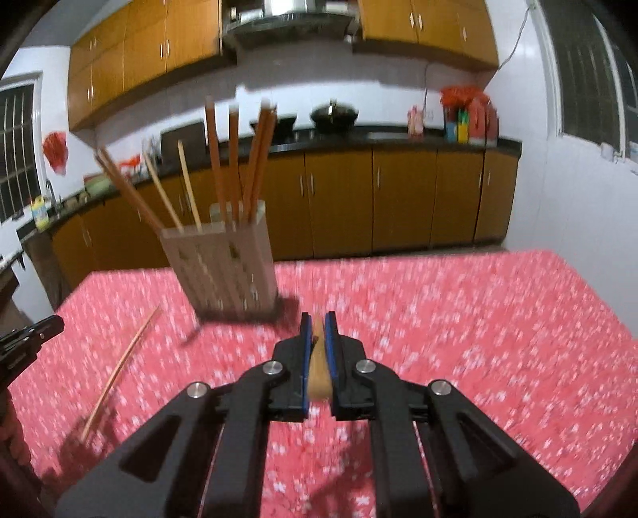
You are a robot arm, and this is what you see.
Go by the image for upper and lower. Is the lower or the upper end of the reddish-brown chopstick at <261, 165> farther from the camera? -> The lower end
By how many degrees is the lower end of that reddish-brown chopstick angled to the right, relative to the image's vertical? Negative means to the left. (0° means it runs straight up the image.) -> -12
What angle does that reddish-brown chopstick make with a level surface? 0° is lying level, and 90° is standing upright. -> 61°
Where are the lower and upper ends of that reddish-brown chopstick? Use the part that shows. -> <250, 222> and <275, 108>
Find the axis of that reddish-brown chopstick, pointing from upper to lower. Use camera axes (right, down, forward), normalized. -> (-0.31, 0.62, 0.72)
